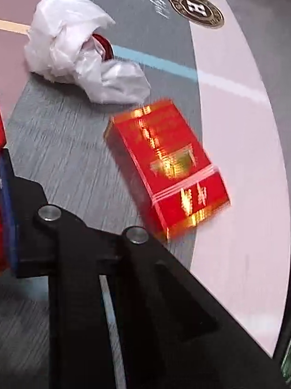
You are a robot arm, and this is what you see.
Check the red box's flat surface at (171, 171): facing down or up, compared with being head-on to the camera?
up
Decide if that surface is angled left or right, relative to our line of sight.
right
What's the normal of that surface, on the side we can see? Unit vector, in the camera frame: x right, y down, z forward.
(0.34, -0.36, -0.87)
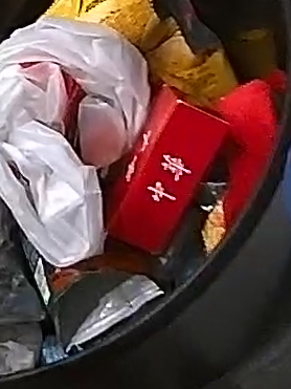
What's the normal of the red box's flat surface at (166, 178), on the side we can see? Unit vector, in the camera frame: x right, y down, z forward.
(0.22, 0.31, -0.92)
